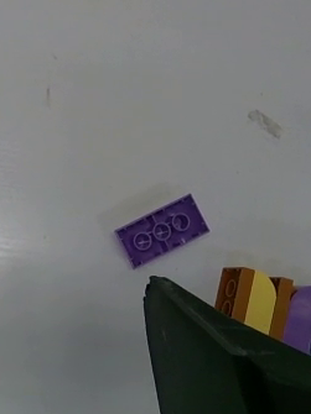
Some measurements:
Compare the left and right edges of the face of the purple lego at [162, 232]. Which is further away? right
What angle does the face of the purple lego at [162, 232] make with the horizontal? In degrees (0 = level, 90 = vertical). 3 degrees
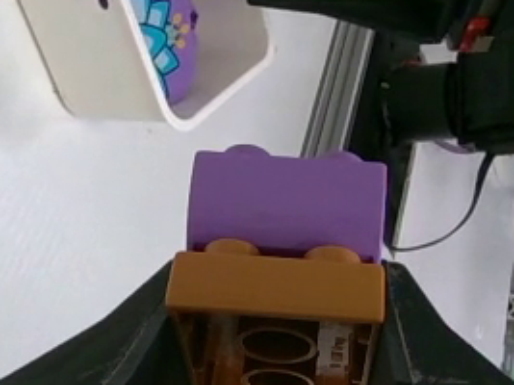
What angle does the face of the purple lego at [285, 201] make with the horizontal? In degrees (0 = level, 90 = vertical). 61 degrees
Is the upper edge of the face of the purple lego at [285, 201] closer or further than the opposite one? further
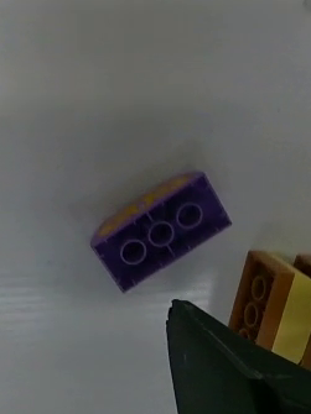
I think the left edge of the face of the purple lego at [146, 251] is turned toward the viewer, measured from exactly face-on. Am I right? yep
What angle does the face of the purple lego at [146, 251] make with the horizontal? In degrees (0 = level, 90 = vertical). 3 degrees
